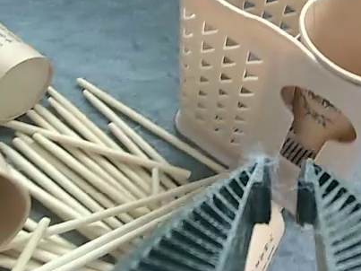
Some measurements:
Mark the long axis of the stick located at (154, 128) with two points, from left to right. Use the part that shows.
(76, 80) and (225, 172)
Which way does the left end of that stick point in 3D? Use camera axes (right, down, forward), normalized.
(-0.81, -0.52, 0.28)
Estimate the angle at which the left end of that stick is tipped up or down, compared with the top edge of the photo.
Up by 32 degrees
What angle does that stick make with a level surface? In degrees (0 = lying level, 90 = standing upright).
1 degree
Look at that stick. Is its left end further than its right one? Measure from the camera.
Yes
